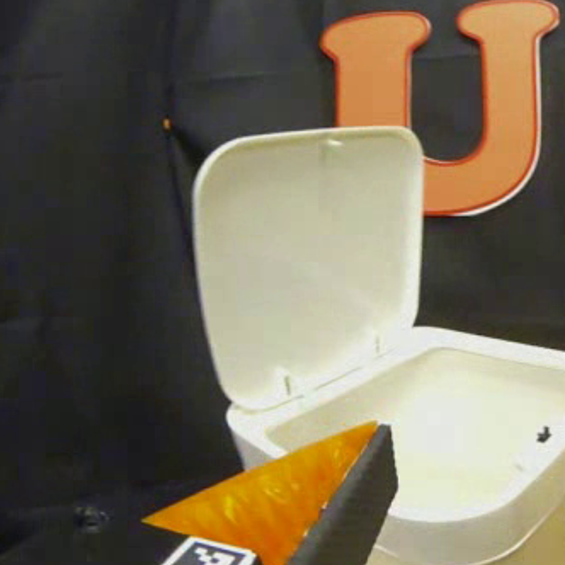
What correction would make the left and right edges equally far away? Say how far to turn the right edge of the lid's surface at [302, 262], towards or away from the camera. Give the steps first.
Normal (right, down, forward): (0.61, 0.29, -0.74)
Result: Turn it towards the camera by 41 deg
